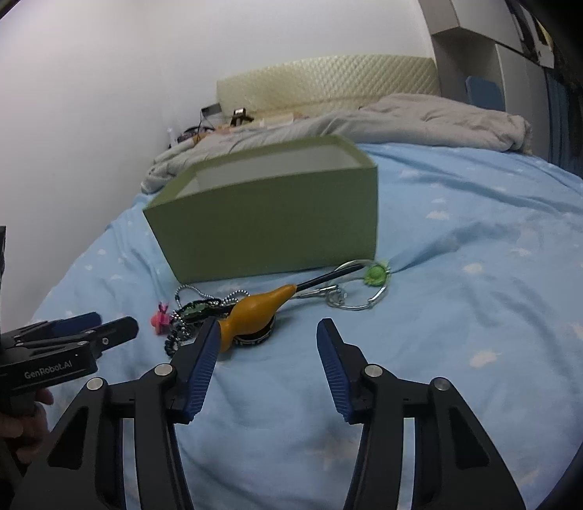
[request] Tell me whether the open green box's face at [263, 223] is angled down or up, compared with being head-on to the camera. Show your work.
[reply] Normal (right, down, forward): [0.01, 0.56, -0.83]
Result: down
